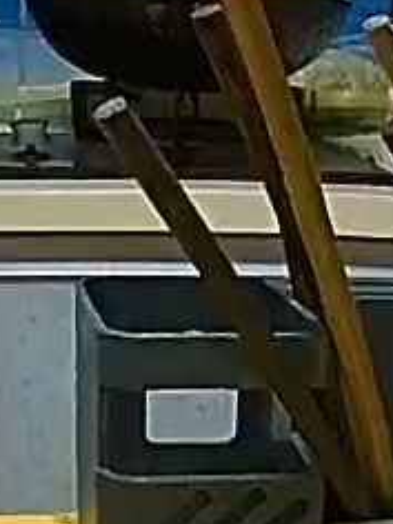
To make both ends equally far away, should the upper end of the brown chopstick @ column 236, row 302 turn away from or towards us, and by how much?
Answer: turn it 33° away from us
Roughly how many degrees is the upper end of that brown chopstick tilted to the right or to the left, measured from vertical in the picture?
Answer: 32° left
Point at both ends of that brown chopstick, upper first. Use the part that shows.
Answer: column 103, row 98 and column 363, row 511
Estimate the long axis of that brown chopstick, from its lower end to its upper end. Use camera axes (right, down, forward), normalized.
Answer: x=-0.47, y=-0.74, z=-0.49
